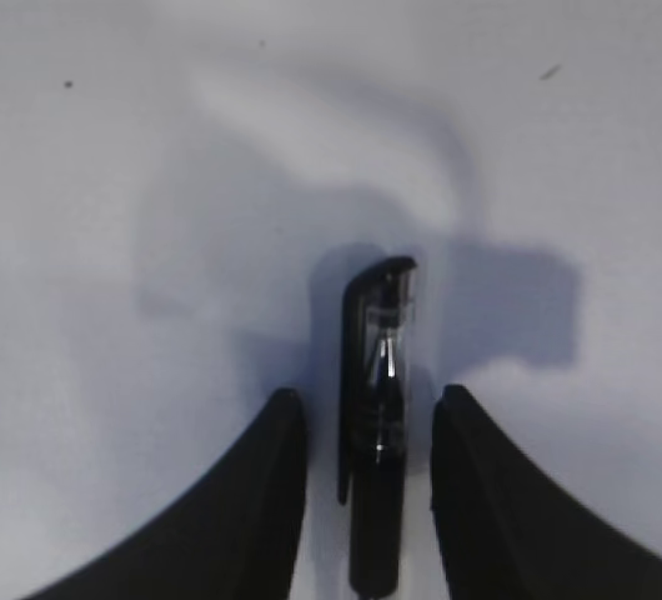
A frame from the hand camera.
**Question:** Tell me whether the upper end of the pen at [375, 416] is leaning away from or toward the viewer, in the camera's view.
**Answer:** Toward.

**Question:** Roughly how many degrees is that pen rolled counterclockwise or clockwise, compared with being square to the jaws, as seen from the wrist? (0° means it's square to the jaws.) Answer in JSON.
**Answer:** {"direction": "none", "degrees": 0}

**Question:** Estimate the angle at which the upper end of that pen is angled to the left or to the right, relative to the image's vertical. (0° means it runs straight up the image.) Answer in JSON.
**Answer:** {"direction": "none", "degrees": 0}

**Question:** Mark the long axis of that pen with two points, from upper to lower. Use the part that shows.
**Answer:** [375, 255] and [374, 599]

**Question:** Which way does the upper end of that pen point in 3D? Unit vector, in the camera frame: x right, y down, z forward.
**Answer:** (-0.01, -0.97, -0.26)

